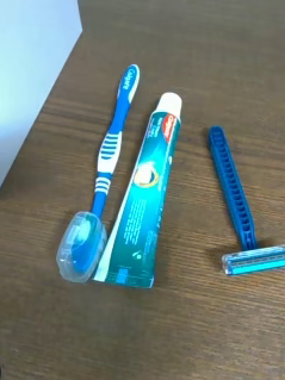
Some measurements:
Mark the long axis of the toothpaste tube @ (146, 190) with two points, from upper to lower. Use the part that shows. (173, 93) and (119, 286)
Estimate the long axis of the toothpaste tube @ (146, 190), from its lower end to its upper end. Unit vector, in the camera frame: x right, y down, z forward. [0.24, -0.85, 0.47]
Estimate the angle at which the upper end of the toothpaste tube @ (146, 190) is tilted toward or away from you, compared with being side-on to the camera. 30° away
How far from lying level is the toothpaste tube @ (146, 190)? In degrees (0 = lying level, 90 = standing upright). 6°
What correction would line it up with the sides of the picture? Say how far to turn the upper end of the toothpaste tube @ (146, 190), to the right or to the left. Turn it 16° left
